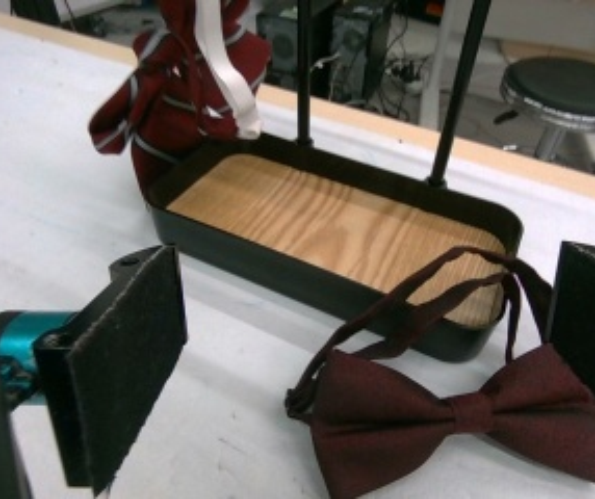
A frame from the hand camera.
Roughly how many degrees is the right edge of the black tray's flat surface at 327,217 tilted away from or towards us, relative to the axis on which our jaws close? Away from us by 2 degrees.
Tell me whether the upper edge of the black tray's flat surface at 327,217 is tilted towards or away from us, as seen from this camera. Away from us.
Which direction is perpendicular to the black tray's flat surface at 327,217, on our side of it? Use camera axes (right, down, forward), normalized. x=0.01, y=-0.70, z=-0.71
